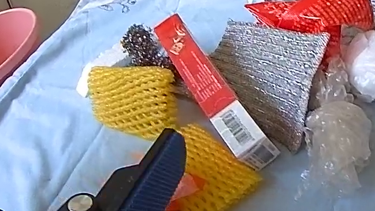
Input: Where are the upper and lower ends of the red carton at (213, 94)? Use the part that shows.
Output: (165, 19) and (264, 166)
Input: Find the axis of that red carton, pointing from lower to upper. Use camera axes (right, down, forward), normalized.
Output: [-0.43, -0.71, 0.56]
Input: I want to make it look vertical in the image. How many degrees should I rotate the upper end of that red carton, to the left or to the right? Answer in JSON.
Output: {"turn": "right", "degrees": 34}
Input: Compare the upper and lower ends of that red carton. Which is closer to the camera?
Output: Lower
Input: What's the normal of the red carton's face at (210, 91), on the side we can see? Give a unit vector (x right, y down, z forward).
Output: [-0.40, -0.41, -0.82]
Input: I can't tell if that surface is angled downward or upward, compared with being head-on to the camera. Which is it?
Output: Up
